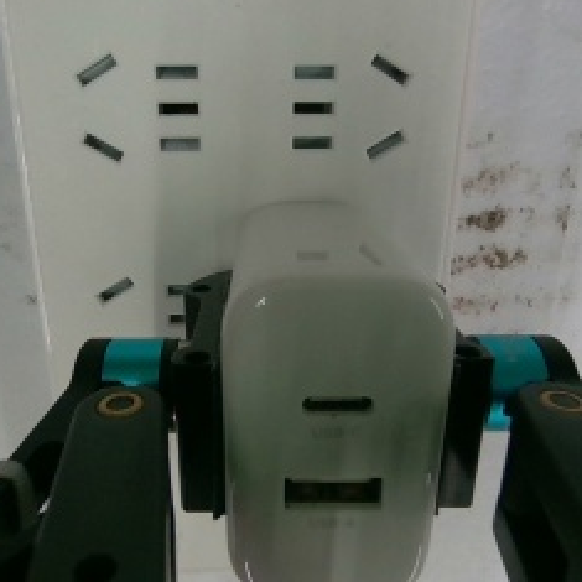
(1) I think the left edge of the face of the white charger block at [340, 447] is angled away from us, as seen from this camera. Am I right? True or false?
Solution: false
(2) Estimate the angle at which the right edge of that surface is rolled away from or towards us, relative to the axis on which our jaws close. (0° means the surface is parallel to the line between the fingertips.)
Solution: away from us by 2 degrees
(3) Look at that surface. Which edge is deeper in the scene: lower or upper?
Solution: the lower edge
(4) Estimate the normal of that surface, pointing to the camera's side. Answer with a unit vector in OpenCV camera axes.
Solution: (0.11, 0.30, -0.95)
